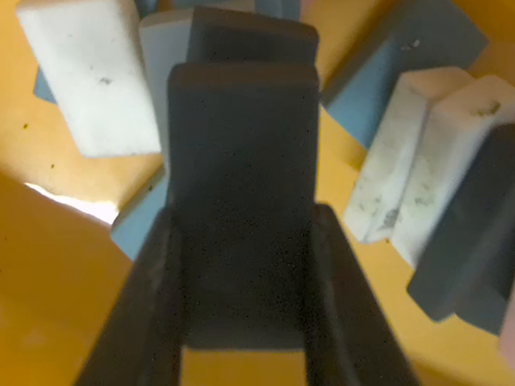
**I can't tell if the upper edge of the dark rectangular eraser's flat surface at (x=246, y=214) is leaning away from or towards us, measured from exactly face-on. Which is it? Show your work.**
Normal (right, down, forward): [0.02, 0.53, -0.85]
Result: Towards us.

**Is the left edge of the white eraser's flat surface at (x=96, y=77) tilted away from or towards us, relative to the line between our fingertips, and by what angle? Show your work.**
Normal (right, down, forward): [-0.09, 0.75, -0.65]
Line between the fingertips: [1.00, 0.01, 0.02]
Result: Away from us by 6°.

